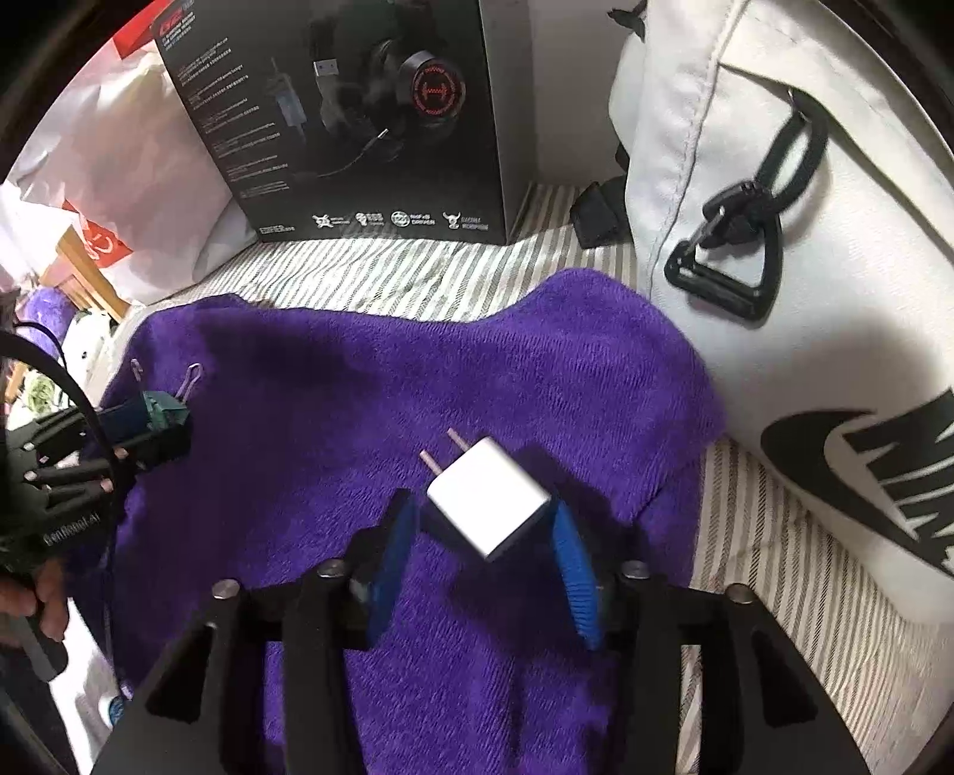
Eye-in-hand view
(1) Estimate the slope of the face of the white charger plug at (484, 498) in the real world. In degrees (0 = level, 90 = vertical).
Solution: 5°
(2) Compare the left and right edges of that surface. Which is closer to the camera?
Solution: Right
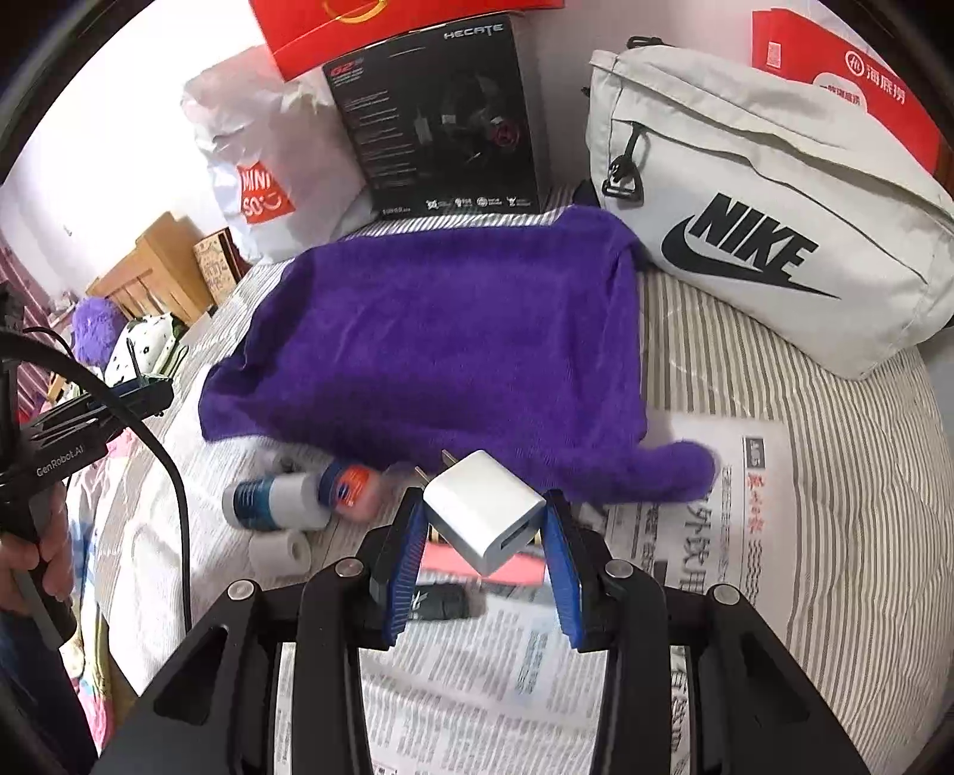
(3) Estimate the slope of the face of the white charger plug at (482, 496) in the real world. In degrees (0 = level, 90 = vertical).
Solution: 19°
